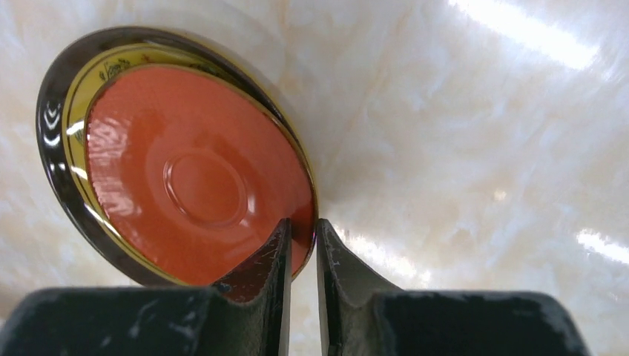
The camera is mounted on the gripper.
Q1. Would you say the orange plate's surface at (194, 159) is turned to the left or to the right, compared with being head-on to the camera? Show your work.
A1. Normal (right, down, forward): (-0.21, 0.39, -0.90)
Result: to the left

